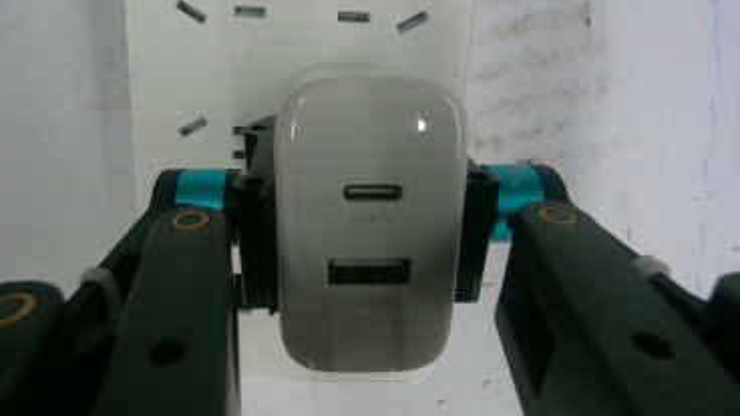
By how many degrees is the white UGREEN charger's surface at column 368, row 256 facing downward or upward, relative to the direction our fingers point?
2 degrees down
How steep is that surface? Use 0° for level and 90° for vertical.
5 degrees
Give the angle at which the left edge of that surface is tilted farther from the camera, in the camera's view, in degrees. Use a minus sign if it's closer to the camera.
-6
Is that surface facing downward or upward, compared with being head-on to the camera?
down
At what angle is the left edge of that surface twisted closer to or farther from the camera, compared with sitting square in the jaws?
1 degree farther
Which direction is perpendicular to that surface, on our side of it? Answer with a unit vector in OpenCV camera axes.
[0.10, 0.42, -0.90]
